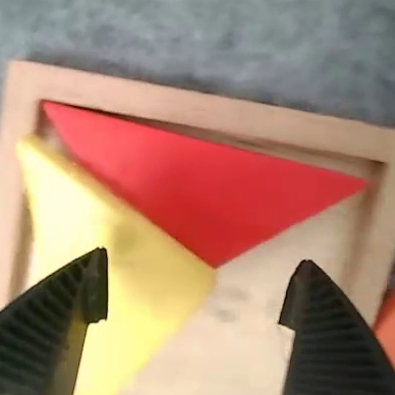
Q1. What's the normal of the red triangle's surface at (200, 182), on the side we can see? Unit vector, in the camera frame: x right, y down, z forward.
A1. (0.06, 0.20, -0.98)

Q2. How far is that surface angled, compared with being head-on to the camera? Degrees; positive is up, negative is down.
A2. -10

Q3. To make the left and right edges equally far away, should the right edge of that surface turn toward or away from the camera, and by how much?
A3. turn it toward the camera by 4°

